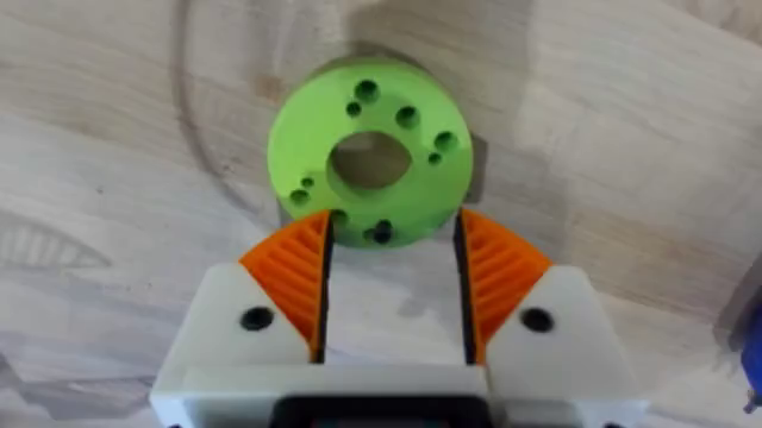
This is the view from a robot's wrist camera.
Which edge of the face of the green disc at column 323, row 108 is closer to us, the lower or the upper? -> The upper edge.
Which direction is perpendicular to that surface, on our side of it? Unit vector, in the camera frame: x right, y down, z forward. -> x=-0.01, y=0.53, z=-0.84
